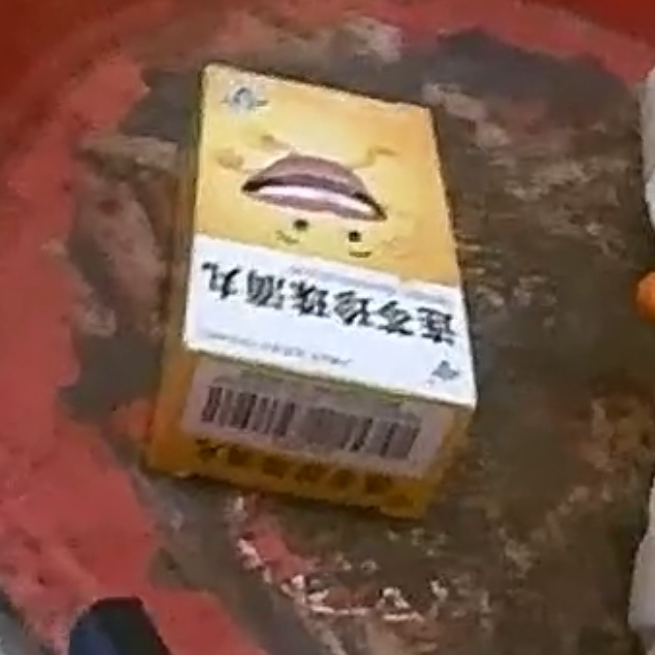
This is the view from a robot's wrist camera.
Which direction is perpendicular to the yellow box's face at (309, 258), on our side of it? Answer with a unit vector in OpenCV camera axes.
x=0.27, y=-0.70, z=-0.66
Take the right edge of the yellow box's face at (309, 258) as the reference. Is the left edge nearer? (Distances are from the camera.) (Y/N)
Y
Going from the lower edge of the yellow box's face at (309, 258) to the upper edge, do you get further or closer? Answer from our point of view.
Further
